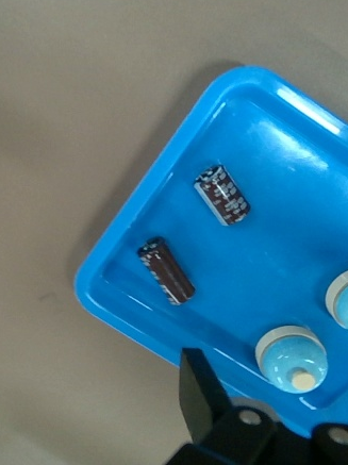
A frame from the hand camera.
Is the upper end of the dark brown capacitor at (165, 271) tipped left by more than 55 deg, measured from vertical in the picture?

no

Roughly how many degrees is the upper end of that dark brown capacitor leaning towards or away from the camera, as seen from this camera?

22 deg towards the camera

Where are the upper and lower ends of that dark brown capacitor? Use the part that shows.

(146, 242) and (186, 300)

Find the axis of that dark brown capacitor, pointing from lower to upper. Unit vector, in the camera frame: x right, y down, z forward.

[-0.51, -0.80, -0.32]

